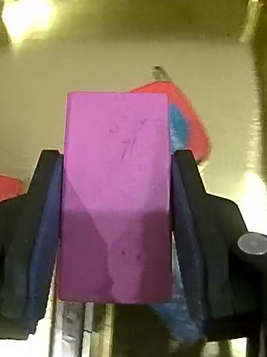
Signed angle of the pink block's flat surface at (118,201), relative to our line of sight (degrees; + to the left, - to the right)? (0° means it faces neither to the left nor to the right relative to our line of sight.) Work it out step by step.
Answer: Normal (right, down, forward): [0.07, -0.17, -0.98]
Result: -2
